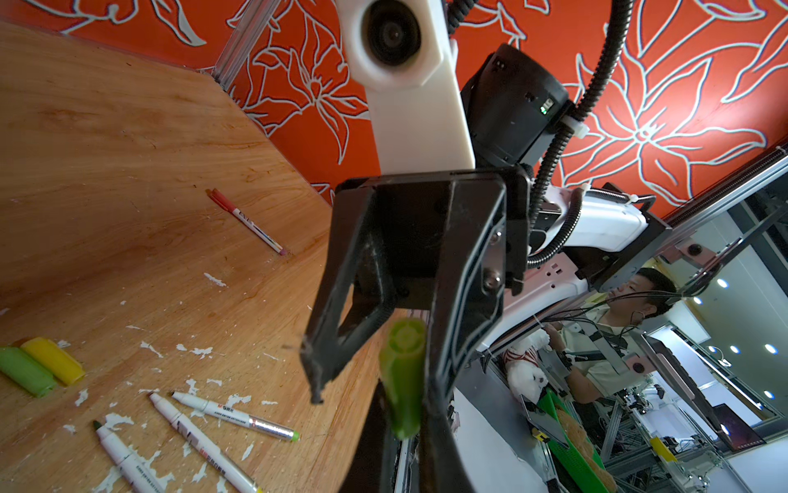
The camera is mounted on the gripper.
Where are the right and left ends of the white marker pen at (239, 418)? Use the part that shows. (299, 439) and (172, 395)
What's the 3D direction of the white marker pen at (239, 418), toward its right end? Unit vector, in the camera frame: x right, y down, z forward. [0.70, 0.56, 0.44]
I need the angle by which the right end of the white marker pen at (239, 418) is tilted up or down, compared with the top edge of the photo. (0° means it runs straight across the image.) down by 19°
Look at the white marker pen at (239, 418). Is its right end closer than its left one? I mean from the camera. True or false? false
